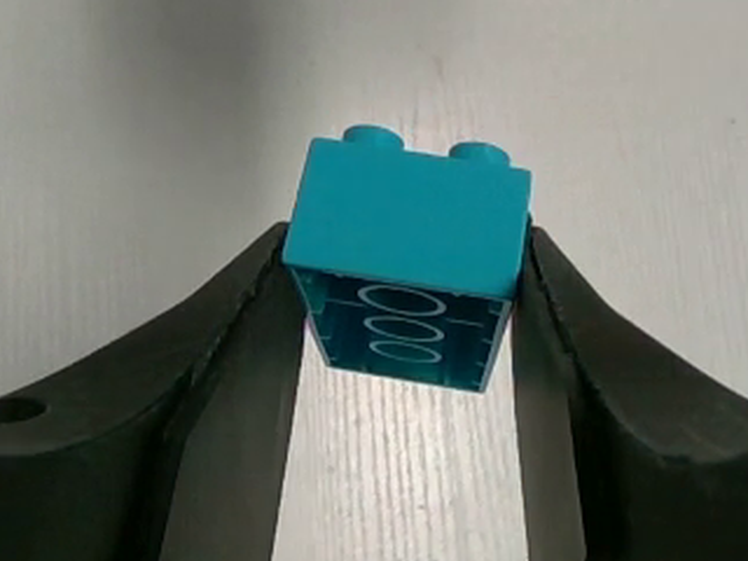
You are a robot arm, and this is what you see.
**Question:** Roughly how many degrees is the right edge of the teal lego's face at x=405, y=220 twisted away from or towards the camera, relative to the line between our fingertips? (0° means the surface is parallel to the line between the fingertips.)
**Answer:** 3° away from the camera.

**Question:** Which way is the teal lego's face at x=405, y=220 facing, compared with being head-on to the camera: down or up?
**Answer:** Up.

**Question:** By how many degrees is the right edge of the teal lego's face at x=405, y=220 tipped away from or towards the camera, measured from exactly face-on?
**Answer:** 0°.

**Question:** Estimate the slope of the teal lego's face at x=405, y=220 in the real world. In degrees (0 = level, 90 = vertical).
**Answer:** 13°.

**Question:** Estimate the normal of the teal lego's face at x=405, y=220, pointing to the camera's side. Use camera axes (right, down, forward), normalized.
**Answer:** (-0.03, -0.22, -0.98)

